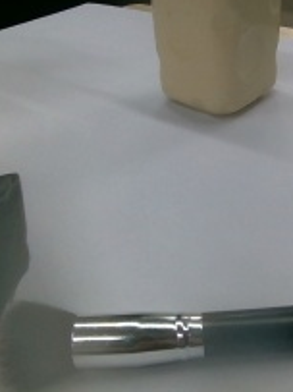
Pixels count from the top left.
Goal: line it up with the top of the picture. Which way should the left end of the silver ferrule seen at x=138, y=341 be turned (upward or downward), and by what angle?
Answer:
Turn it up by 3 deg.
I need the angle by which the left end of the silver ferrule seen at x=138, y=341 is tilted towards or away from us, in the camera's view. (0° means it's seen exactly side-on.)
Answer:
Away by 6 deg.
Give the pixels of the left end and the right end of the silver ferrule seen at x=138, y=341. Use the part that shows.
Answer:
x=71, y=344 and x=202, y=337
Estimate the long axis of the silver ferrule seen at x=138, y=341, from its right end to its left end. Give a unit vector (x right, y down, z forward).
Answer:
x=-1.00, y=0.04, z=0.08
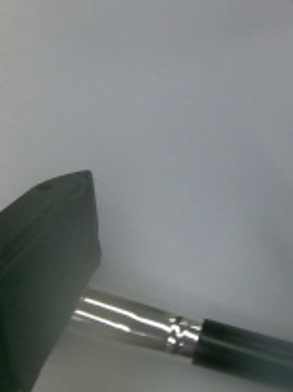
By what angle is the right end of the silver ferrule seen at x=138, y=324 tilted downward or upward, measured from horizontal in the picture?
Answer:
Down by 17 deg.
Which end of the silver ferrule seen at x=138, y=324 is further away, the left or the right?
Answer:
Left.
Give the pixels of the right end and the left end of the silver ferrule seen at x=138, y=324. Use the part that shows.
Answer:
x=197, y=341 and x=77, y=305
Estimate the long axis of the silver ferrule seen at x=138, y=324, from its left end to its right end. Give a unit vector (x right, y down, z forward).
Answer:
x=0.93, y=0.27, z=-0.26
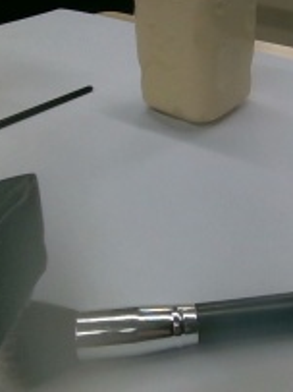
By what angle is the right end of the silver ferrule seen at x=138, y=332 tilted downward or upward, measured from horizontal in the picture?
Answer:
Up by 9 deg.
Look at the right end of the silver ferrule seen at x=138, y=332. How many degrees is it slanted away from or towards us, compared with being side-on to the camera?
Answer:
Towards by 3 deg.
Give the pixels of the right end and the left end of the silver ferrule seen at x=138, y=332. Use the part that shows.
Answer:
x=197, y=323 and x=76, y=341
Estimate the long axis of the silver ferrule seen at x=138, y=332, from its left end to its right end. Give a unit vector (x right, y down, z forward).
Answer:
x=0.99, y=-0.10, z=-0.01
